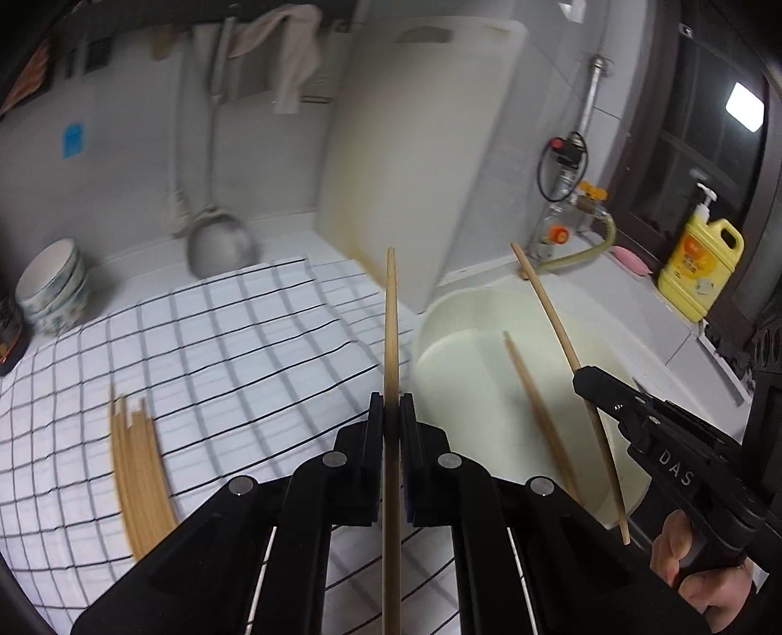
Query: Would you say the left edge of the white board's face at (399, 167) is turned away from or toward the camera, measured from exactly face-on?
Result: Away
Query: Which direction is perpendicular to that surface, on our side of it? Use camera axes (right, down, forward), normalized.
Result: [-0.70, 0.28, -0.66]
